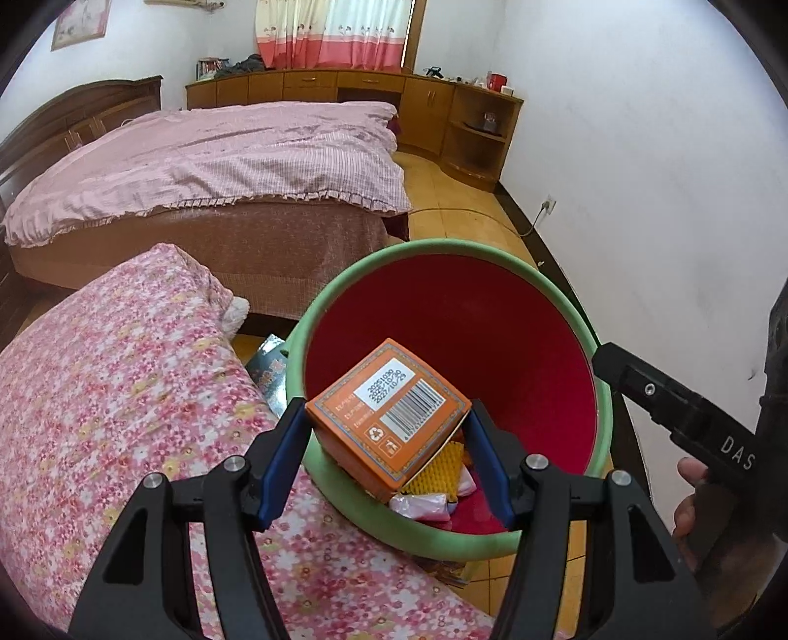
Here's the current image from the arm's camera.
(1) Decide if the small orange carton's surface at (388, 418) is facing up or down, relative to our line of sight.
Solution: up
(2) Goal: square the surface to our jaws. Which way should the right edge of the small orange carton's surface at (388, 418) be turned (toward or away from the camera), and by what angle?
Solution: turn it 5° toward the camera
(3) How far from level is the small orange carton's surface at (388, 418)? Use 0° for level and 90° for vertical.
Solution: 7°
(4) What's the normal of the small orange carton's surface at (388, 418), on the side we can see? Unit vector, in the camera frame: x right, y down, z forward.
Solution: x=0.11, y=-0.62, z=-0.78
